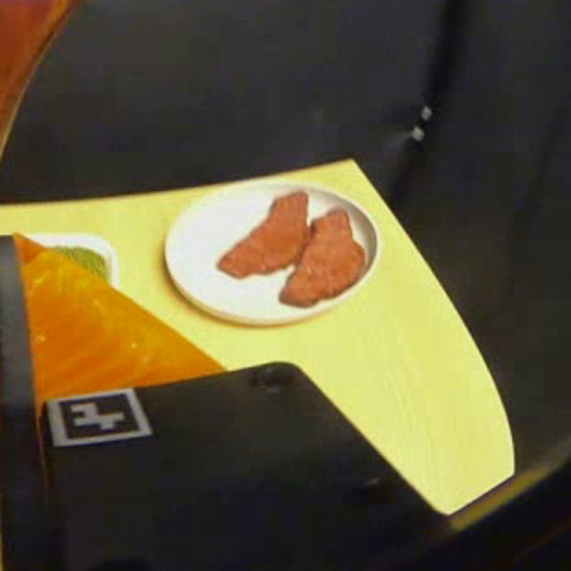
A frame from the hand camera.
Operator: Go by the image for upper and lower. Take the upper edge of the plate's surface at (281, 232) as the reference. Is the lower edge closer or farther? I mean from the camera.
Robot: Closer
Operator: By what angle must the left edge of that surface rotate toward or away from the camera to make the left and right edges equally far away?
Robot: Turn it away from the camera by 4°
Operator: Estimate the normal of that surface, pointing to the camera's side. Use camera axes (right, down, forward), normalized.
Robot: [0.09, -0.51, -0.85]
